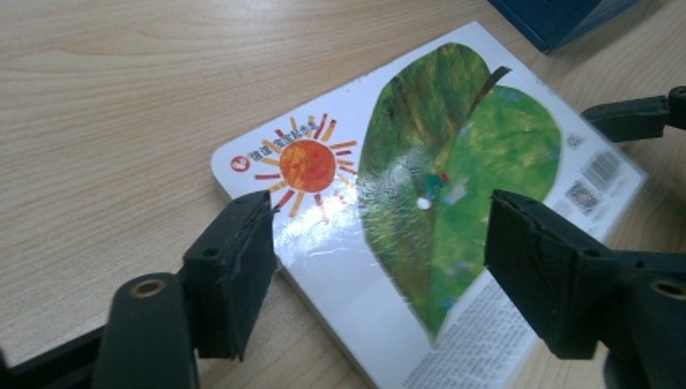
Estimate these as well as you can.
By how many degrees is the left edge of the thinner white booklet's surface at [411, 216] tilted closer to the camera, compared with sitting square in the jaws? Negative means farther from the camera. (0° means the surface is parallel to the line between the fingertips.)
14
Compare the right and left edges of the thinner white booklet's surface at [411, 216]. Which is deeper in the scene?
the right edge
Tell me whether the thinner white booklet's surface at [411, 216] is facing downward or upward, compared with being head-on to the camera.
upward
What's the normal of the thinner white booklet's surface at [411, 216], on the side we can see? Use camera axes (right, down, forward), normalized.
[0.24, -0.44, -0.87]
